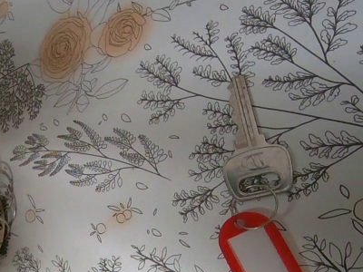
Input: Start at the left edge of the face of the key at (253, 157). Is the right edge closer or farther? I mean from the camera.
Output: closer
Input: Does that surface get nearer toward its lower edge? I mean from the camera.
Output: yep
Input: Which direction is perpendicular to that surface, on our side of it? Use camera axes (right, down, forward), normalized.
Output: x=-0.37, y=-0.27, z=-0.89
